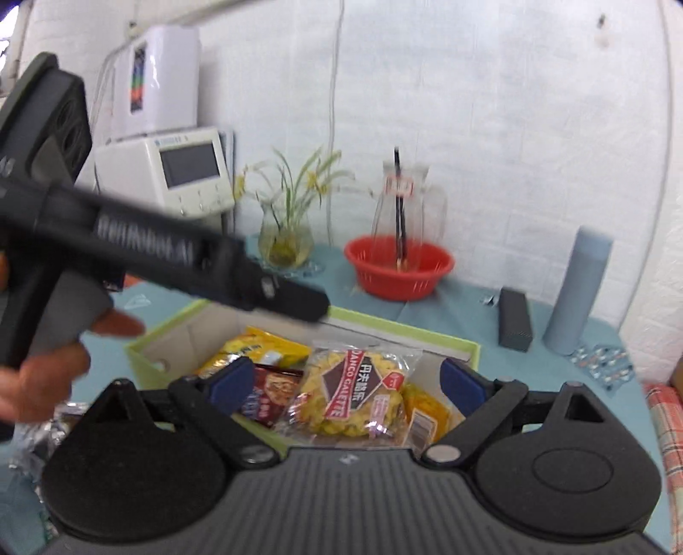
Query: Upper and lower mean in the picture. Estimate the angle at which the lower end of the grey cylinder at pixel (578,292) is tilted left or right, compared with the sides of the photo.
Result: 20° left
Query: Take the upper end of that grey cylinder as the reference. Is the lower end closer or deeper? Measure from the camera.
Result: deeper
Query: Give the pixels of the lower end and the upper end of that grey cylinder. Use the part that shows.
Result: (553,351) and (597,231)
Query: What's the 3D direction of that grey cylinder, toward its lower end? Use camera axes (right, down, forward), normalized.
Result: x=-0.07, y=0.90, z=0.42
